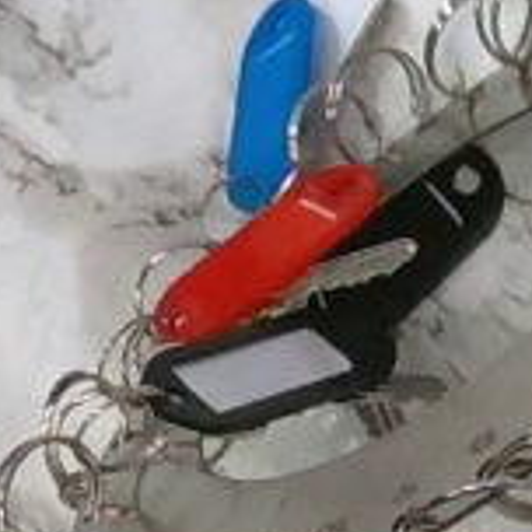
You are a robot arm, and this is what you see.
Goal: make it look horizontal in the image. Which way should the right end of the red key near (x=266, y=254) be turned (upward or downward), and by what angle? turn it 39 degrees down
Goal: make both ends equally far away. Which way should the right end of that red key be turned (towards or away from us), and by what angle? turn it 10 degrees towards us
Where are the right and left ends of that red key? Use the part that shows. (x=371, y=168) and (x=163, y=338)
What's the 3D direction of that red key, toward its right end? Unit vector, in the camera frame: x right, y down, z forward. [0.77, -0.62, 0.16]
